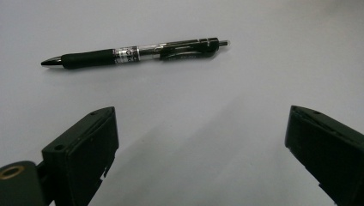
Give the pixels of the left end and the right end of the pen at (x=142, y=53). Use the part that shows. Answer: (x=41, y=64) and (x=229, y=44)
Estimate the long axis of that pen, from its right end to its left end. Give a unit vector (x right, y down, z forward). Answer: [-0.98, 0.14, -0.13]
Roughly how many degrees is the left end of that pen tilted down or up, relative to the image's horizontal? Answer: Down by 6°.
